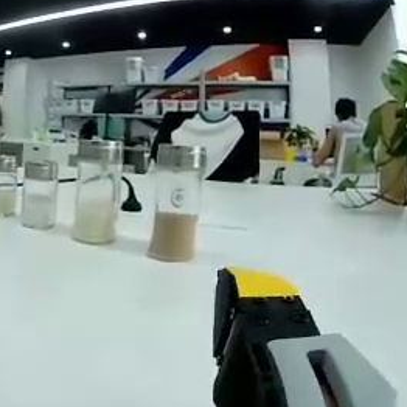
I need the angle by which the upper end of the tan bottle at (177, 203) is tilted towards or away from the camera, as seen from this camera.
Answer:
10° towards the camera
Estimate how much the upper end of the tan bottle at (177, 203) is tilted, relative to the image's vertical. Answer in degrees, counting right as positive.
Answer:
5
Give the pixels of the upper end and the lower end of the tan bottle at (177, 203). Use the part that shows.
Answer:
(180, 145) and (171, 261)
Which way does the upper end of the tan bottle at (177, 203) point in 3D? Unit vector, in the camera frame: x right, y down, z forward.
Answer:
[0.07, -0.98, -0.17]
